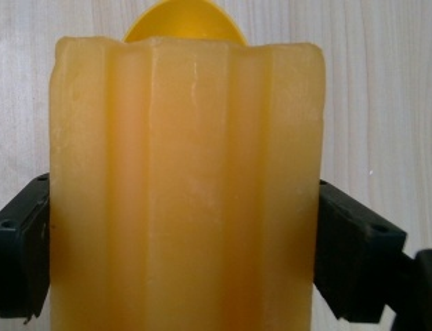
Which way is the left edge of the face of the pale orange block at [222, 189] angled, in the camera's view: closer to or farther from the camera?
closer
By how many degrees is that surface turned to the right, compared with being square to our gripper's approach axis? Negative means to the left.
6
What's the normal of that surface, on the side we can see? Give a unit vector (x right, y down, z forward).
(0.32, 0.06, -0.94)
